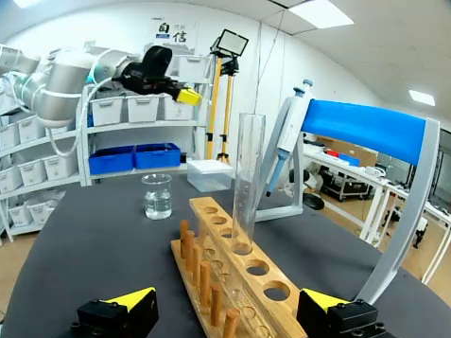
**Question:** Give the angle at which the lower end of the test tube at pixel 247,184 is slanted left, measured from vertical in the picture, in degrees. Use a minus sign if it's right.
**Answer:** 6

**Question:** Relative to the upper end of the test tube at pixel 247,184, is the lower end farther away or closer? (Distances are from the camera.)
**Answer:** Farther away.

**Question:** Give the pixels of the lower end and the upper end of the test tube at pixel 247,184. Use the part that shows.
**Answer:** 239,254 and 253,114

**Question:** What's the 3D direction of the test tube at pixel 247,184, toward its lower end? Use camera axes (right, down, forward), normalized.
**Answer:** [-0.05, 0.96, 0.27]

